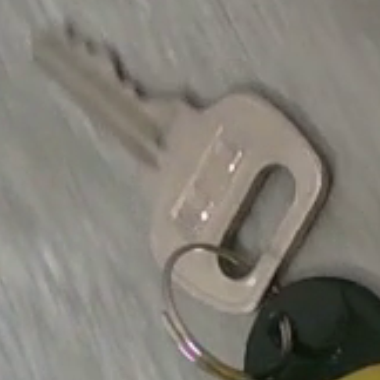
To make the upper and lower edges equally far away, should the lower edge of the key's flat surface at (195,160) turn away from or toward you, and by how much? Turn it 1° toward me
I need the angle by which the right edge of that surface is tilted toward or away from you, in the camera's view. 42° toward
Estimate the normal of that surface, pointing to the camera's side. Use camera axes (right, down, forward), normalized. [-0.67, 0.04, -0.74]
